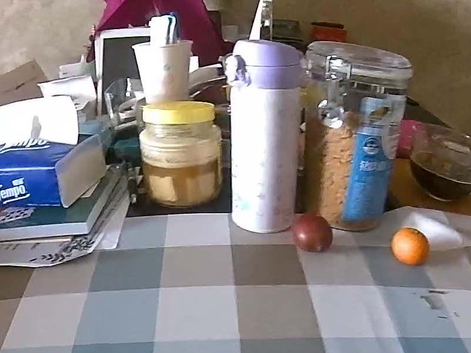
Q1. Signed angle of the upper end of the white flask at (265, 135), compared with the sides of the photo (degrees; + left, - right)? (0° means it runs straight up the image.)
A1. 0

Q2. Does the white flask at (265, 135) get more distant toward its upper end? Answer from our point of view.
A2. No.

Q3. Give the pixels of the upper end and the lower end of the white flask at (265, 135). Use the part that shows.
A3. (263, 40) and (264, 232)

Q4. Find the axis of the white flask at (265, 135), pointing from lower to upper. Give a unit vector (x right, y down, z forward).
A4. x=-0.01, y=-0.92, z=-0.39

